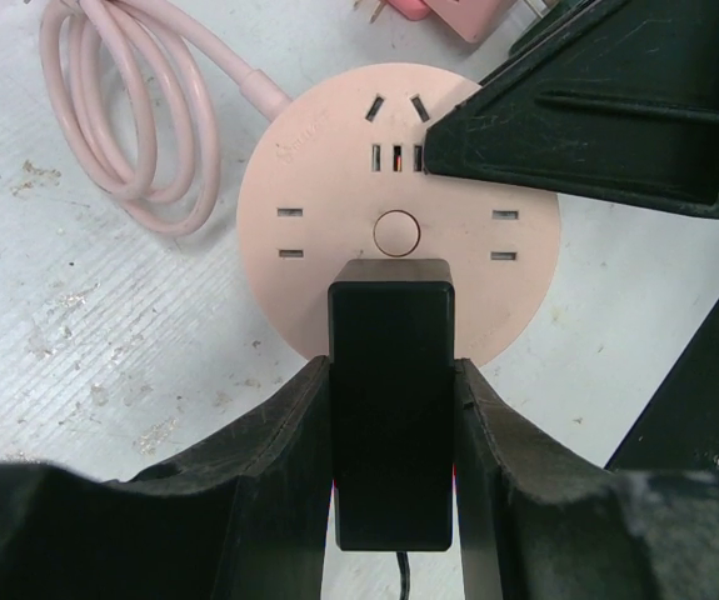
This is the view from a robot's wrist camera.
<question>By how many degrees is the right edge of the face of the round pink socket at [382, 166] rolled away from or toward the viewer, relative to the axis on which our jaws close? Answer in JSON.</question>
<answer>{"direction": "toward", "degrees": 1}</answer>
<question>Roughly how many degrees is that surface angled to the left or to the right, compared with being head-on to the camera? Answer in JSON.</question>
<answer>{"direction": "left", "degrees": 5}</answer>
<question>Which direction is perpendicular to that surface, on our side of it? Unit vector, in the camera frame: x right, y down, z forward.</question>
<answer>(-0.12, 0.18, -0.98)</answer>
